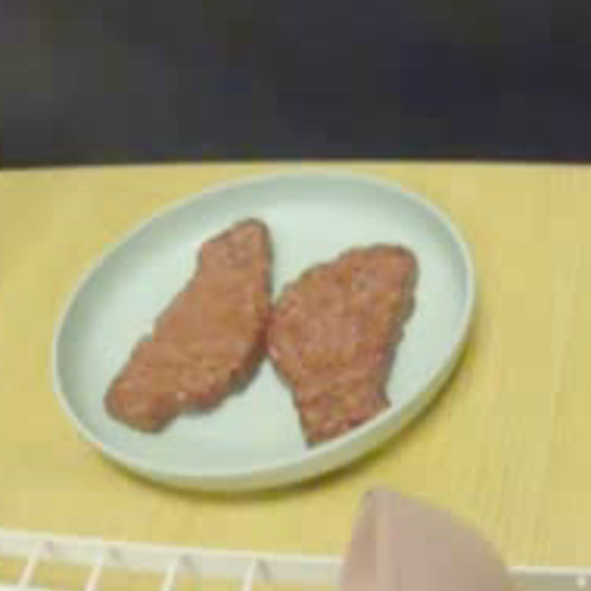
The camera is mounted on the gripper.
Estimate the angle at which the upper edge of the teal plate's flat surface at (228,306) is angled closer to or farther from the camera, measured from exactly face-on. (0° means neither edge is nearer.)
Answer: 48° farther from the camera
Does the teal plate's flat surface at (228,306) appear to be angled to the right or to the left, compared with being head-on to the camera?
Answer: to the left
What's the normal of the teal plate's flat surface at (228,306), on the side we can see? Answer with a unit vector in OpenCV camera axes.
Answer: x=-0.23, y=-0.73, z=-0.65
